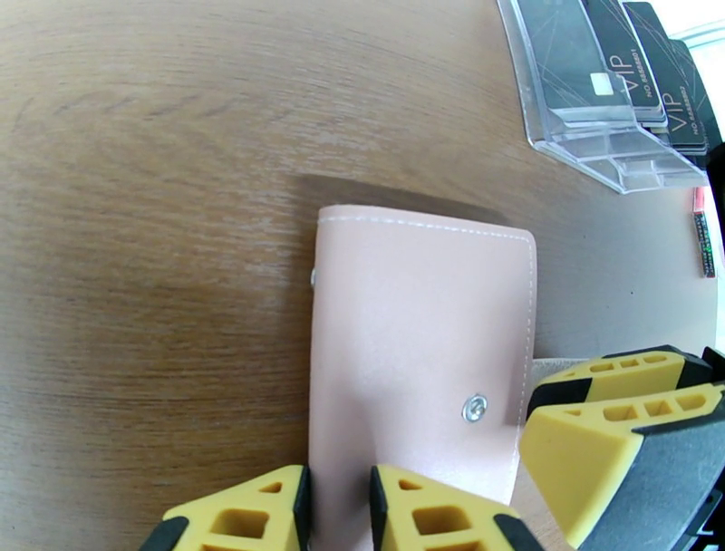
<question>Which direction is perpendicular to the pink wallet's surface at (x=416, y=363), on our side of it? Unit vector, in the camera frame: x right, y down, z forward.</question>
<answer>[0.40, -0.03, -0.91]</answer>
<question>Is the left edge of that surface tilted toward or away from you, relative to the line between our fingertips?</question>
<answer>toward</answer>
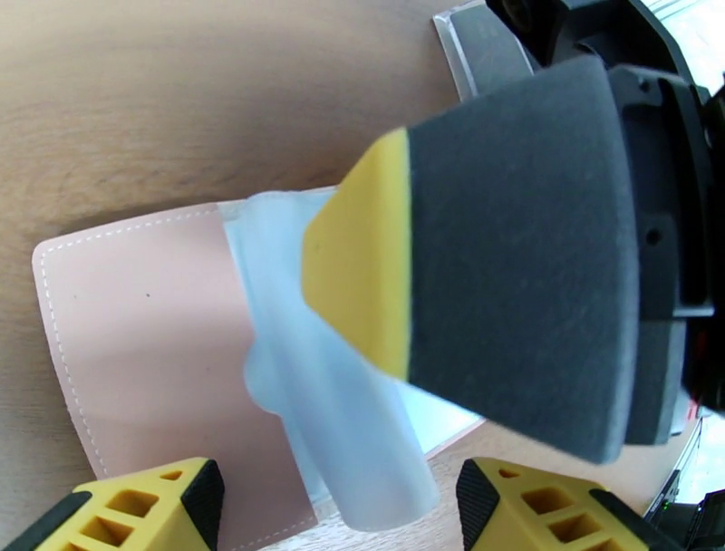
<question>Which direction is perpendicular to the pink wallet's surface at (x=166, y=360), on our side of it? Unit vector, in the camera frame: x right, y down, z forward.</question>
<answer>[0.44, -0.17, -0.88]</answer>
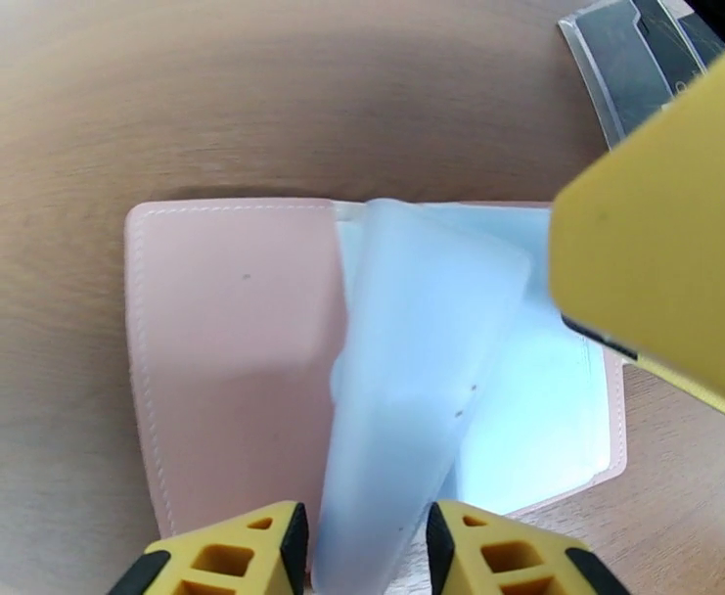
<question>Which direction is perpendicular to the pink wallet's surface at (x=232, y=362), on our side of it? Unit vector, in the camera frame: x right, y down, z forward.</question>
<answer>[0.13, -0.17, -0.98]</answer>
